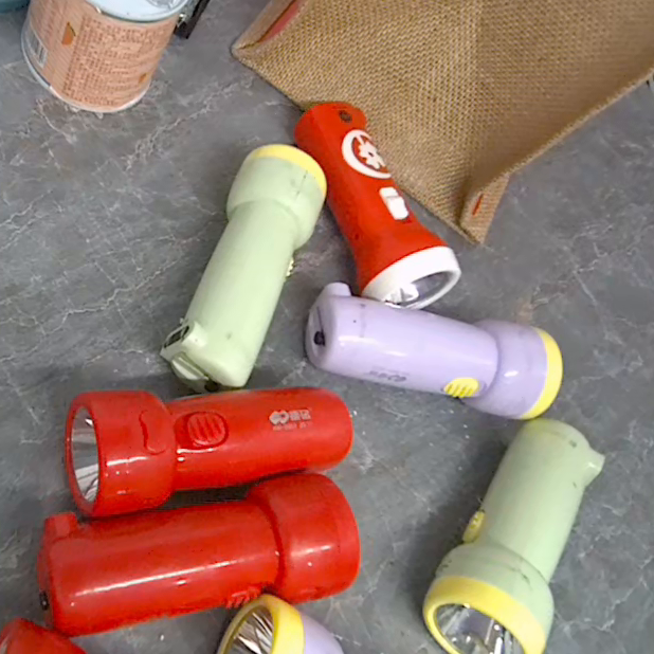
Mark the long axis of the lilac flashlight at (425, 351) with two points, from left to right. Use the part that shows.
(306, 323) and (560, 383)

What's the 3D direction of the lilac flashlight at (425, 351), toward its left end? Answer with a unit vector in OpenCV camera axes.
[-0.88, -0.20, -0.44]

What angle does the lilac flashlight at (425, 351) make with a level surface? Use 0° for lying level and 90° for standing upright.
3°

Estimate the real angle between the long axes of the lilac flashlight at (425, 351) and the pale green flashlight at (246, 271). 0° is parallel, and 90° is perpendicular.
72°

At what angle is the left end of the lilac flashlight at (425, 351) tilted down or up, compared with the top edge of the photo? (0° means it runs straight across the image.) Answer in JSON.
{"direction": "up", "degrees": 13}

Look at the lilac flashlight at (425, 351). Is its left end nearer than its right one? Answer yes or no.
Yes

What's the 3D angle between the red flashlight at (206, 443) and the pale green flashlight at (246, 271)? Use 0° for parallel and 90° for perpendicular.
53°

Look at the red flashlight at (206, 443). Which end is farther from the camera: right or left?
The right end

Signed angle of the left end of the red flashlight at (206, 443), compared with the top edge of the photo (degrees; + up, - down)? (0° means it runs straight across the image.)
-9

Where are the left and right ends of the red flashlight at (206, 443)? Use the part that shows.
(66, 465) and (351, 421)

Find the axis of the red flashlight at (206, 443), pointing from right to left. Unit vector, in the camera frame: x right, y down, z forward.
[-0.76, 0.06, -0.65]

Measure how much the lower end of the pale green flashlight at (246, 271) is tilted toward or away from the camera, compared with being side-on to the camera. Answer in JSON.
{"direction": "toward", "degrees": 36}

